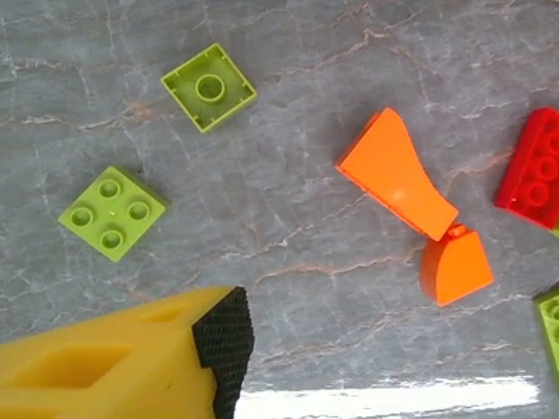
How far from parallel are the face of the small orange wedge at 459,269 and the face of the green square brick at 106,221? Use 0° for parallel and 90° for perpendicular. 3 deg.
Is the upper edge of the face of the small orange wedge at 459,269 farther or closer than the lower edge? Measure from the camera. Closer.
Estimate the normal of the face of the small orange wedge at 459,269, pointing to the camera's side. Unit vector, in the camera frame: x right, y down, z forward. x=0.01, y=0.07, z=-1.00
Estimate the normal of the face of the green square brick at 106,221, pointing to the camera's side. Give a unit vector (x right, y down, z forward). x=0.06, y=0.07, z=-1.00
